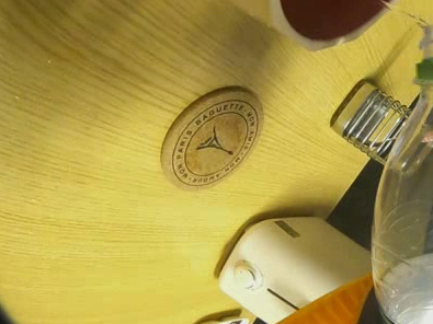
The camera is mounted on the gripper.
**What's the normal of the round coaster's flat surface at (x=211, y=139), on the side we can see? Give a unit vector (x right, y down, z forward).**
[0.60, 0.48, -0.64]

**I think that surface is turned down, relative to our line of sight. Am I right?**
yep

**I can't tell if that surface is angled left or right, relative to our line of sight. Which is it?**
right

